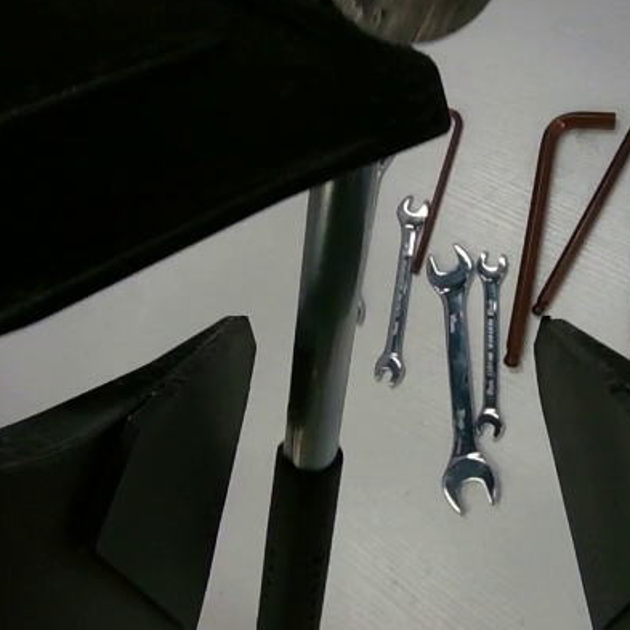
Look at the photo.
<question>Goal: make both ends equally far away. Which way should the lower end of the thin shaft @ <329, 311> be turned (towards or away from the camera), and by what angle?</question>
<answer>turn it 33 degrees towards the camera</answer>
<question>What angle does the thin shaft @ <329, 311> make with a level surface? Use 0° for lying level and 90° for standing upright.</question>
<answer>34 degrees</answer>
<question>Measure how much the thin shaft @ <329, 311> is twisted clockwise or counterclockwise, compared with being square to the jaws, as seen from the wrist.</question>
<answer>10 degrees clockwise</answer>
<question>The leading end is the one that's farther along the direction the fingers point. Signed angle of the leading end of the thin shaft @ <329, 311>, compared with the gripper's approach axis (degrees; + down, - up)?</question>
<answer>-66</answer>
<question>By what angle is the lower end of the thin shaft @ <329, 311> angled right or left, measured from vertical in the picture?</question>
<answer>7 degrees left</answer>
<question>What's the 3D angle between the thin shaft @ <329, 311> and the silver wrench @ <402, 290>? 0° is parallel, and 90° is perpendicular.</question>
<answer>38 degrees</answer>
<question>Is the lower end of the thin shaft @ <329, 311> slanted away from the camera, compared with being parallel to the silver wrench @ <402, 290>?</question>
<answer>yep</answer>
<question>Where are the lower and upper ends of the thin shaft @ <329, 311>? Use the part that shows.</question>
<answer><311, 469> and <346, 160></answer>
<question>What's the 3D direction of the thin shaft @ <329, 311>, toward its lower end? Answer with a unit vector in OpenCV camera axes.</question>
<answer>[-0.08, 0.85, 0.53]</answer>
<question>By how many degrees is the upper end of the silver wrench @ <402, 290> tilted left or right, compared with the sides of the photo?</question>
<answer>8 degrees right</answer>
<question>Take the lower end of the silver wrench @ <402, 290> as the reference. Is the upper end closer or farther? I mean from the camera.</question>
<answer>farther</answer>
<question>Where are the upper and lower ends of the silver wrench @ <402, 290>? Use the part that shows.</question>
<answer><416, 197> and <388, 385></answer>
